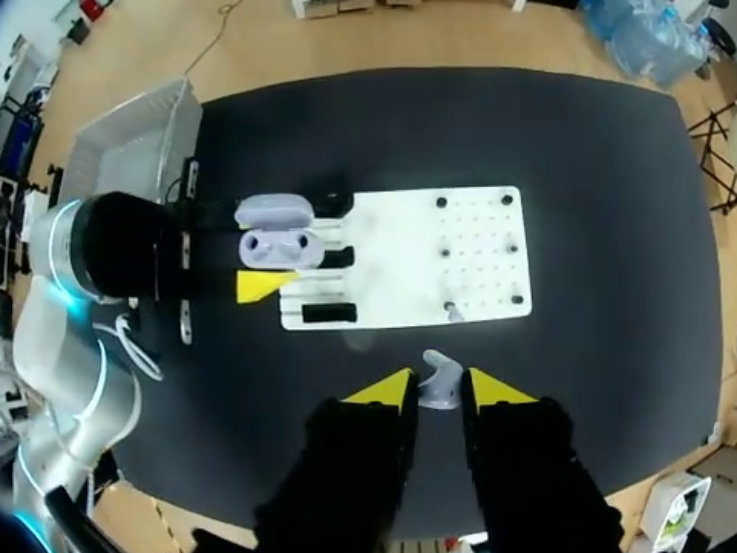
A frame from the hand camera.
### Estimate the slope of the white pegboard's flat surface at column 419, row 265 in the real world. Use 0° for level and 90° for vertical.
0 degrees

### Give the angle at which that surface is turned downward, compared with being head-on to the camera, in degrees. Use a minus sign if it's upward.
-5

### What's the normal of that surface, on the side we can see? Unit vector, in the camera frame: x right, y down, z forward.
(-0.14, -0.06, -0.99)

